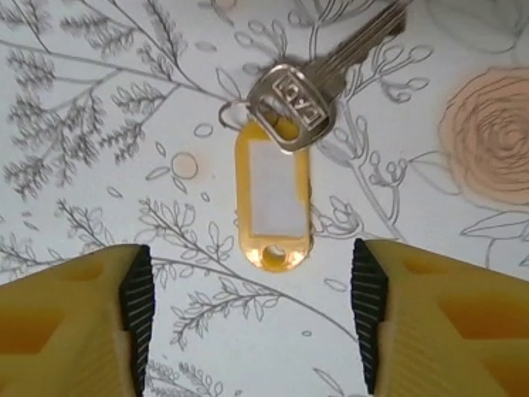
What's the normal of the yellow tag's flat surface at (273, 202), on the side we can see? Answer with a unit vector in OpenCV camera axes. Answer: x=-0.24, y=0.35, z=-0.91
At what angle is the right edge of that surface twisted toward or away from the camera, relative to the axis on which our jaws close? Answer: 16° toward the camera
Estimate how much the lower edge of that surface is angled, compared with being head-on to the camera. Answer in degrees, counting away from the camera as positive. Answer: 21
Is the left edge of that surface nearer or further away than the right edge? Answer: Further away
